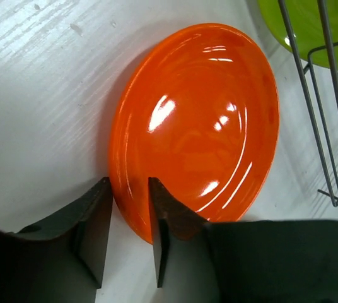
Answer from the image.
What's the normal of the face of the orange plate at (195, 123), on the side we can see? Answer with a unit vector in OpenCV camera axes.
[0.57, 0.24, -0.79]
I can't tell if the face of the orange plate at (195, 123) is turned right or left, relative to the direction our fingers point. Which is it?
Right
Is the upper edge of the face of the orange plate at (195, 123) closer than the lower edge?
Yes
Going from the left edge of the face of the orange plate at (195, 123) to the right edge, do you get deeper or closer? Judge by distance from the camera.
Deeper
